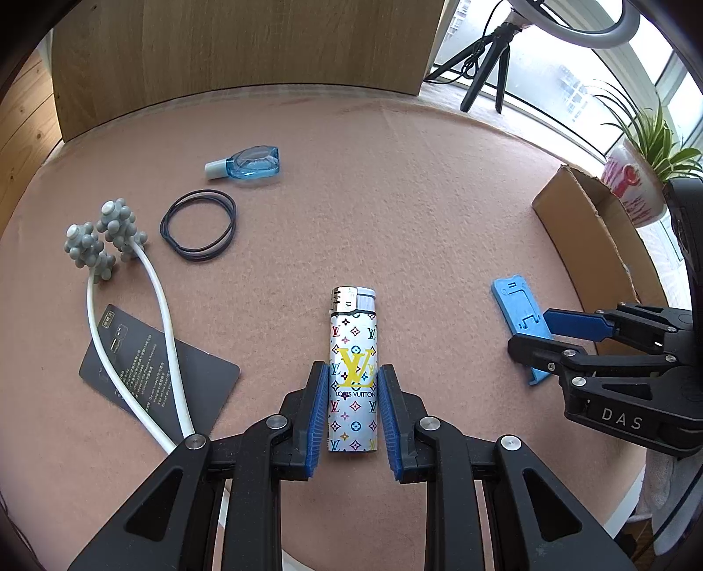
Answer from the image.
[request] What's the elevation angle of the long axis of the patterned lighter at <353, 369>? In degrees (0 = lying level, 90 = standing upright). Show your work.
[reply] Ends: upper <354, 286>; lower <352, 452>
Axis, lower to upper (right, down, forward): [0.01, -0.91, 0.42]
Up: [0.19, -0.45, -0.87]
Result: 3 degrees
